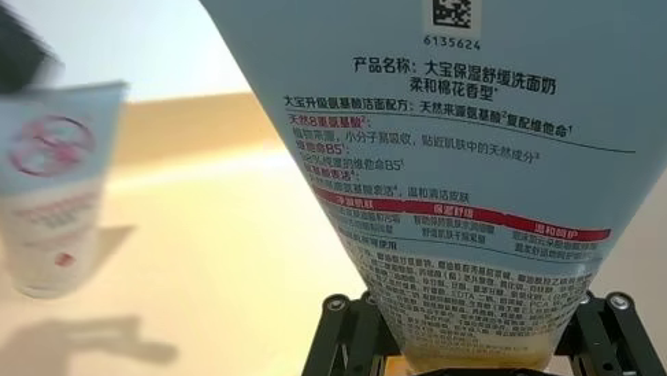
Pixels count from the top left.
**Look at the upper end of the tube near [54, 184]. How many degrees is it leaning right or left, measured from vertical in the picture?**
right by 4 degrees

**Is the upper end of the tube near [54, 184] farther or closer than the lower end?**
closer

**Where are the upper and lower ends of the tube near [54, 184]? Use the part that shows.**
[61, 74] and [47, 296]

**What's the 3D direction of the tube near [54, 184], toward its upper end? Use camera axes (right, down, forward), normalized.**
x=0.29, y=-0.74, z=-0.61

